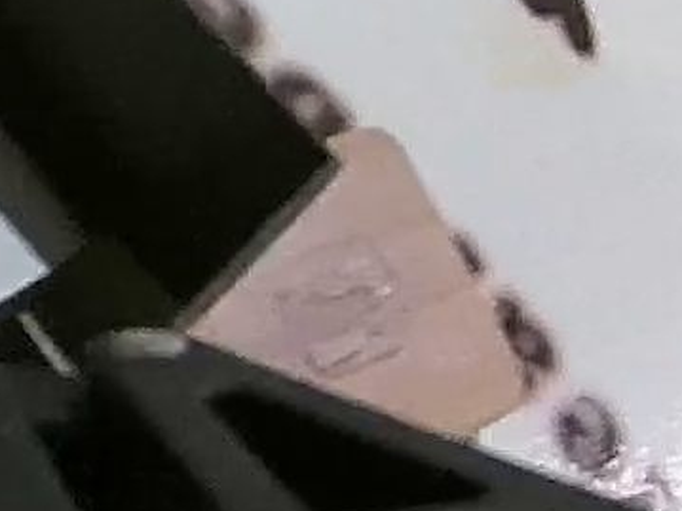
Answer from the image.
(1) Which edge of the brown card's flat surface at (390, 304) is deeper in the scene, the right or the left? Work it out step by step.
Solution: Normal (right, down, forward): [0.57, -0.43, -0.70]
Result: the right edge
